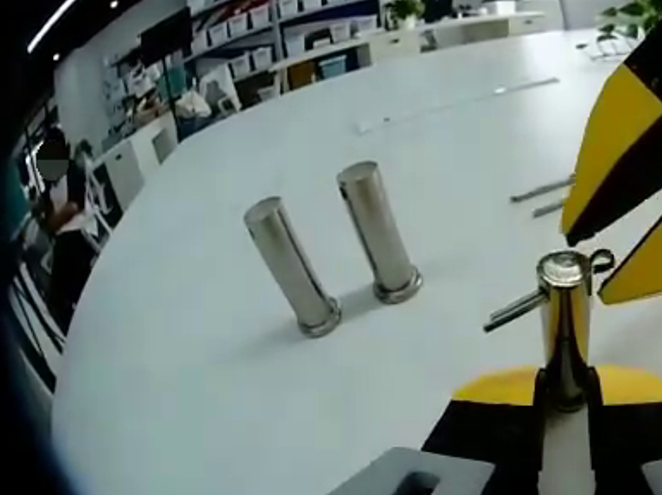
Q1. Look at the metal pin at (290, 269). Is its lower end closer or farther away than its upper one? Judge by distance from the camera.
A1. farther away

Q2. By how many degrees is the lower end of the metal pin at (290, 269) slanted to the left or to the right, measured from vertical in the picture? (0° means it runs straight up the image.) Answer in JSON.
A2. {"direction": "right", "degrees": 29}

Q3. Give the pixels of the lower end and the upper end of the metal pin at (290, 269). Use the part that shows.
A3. (328, 332) and (258, 202)

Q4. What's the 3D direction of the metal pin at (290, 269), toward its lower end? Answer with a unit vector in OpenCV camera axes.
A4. (0.38, 0.79, 0.48)

